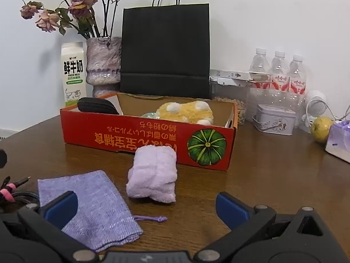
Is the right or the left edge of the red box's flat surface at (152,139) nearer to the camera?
The right edge.
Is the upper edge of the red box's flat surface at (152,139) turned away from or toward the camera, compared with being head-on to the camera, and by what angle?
24° toward the camera.
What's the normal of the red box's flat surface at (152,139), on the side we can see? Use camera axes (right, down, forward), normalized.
x=-0.27, y=0.34, z=-0.90
